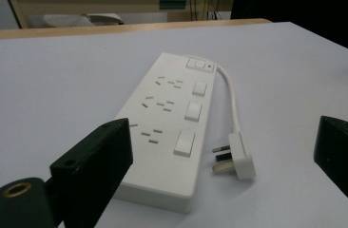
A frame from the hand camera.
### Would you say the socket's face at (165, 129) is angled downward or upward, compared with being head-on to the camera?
upward

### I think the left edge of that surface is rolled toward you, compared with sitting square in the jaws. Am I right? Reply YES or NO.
YES

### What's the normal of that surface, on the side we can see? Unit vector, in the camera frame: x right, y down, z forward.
x=0.07, y=-0.74, z=-0.67

